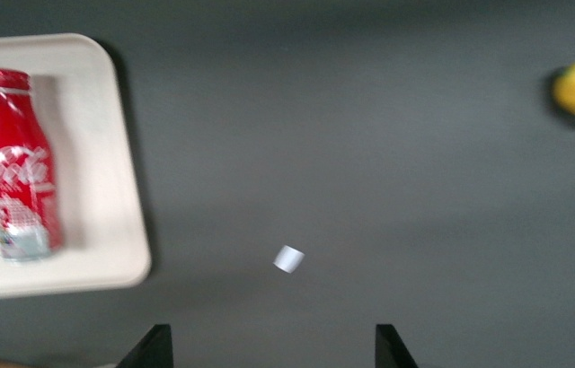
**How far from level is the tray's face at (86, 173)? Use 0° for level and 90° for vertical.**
1 degree

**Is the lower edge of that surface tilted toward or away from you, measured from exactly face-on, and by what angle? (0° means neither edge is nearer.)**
away by 7 degrees

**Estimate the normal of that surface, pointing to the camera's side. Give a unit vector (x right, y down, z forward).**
x=0.04, y=0.12, z=-0.99

